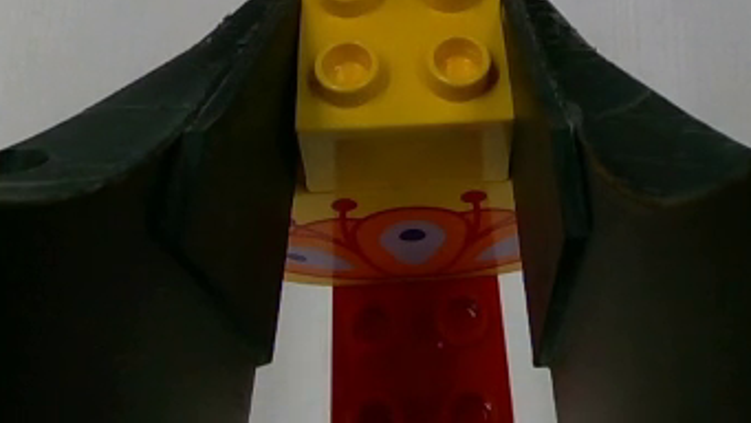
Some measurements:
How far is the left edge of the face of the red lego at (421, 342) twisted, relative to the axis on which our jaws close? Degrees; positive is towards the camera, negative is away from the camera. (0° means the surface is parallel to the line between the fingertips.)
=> -1
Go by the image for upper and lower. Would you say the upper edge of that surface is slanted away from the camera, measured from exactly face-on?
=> Yes
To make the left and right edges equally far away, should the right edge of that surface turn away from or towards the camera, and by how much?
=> Turn it 2° away from the camera
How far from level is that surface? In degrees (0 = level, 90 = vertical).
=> 22°
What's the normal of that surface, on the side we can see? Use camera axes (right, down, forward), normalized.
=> x=-0.08, y=-0.37, z=-0.93
